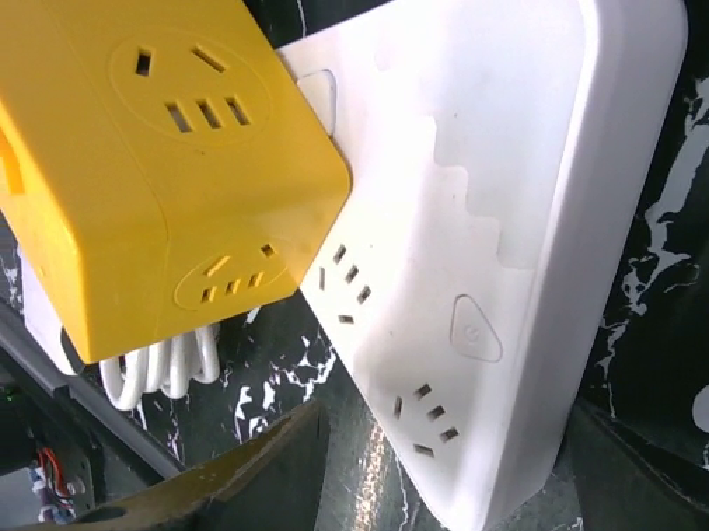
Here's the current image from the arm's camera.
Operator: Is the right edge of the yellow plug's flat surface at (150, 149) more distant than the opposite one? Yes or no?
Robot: Yes.
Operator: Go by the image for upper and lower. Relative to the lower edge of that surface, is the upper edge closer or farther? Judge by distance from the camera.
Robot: Farther.
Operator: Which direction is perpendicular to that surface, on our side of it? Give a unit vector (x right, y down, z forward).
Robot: (0.36, -0.54, -0.77)
